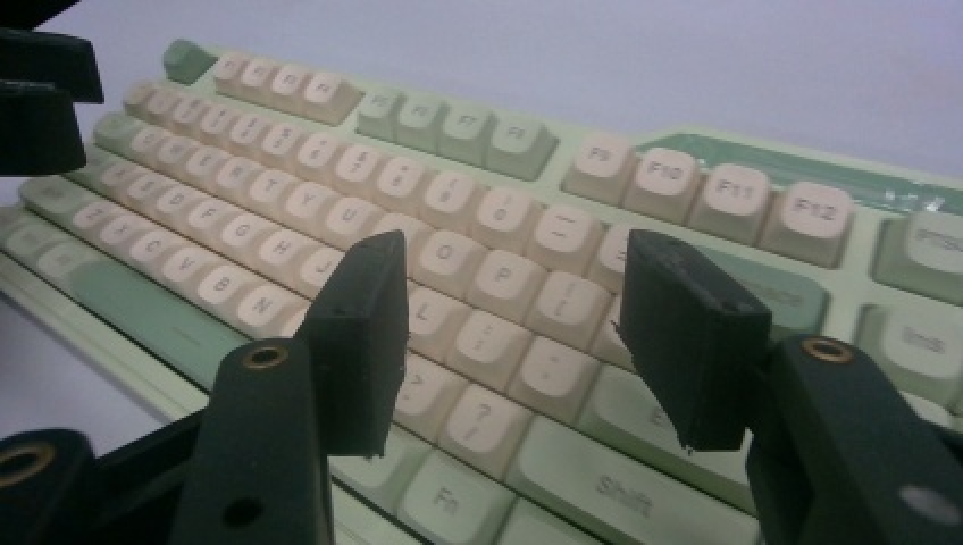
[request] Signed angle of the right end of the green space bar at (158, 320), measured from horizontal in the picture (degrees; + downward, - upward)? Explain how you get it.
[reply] Ends: right (227, 366); left (80, 269)
Result: 34
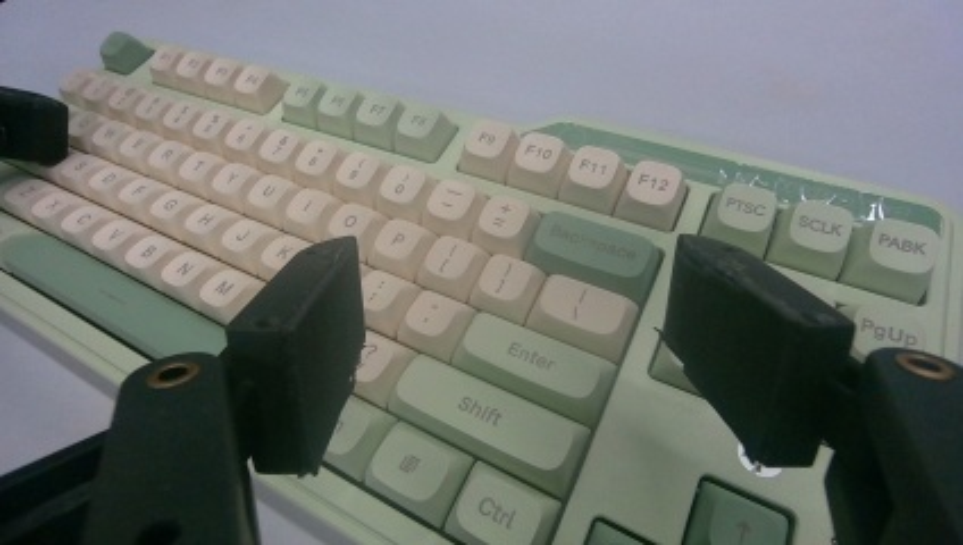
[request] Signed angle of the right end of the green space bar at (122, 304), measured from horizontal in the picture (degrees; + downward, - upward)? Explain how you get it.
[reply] Ends: right (219, 353); left (2, 244)
Result: 27
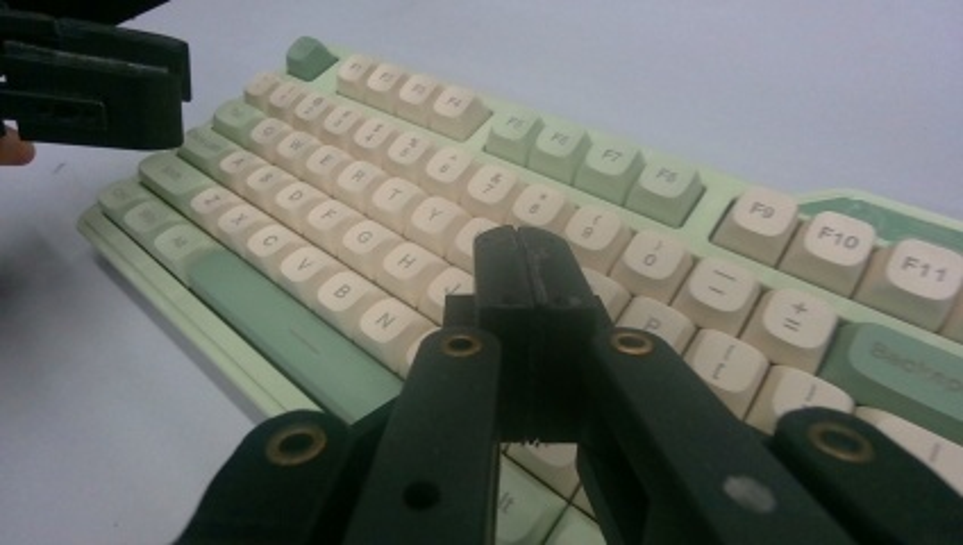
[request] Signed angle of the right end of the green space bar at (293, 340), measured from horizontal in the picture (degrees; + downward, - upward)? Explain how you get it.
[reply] Ends: right (381, 413); left (197, 260)
Result: 40
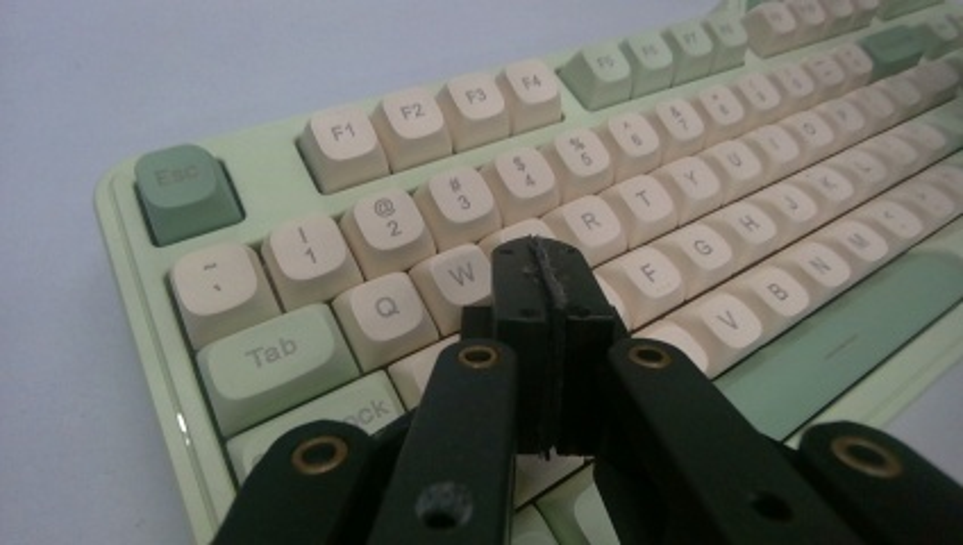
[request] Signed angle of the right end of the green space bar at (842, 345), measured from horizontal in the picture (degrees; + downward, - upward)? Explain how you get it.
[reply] Ends: right (960, 260); left (744, 416)
Result: -36
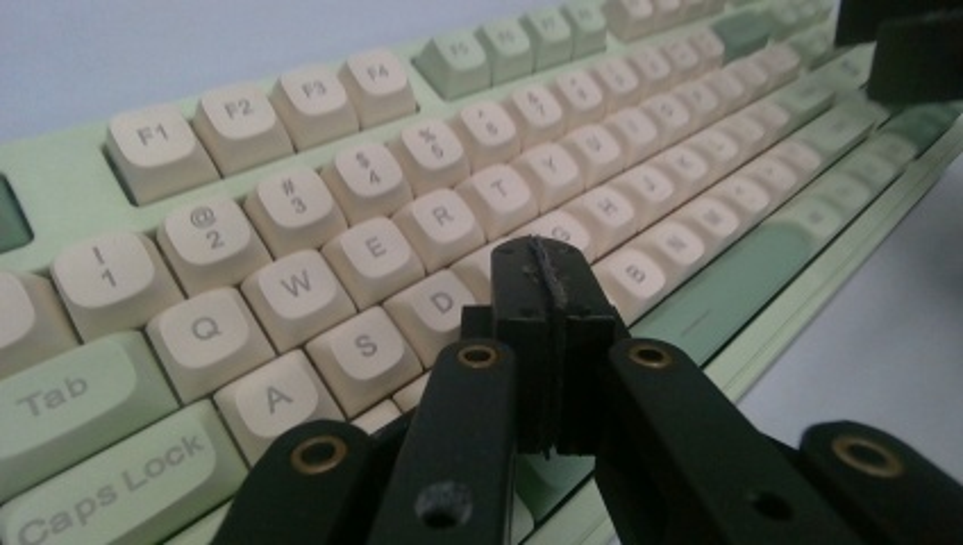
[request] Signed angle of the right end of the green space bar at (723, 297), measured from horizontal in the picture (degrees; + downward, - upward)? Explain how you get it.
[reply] Ends: right (801, 232); left (653, 355)
Result: -40
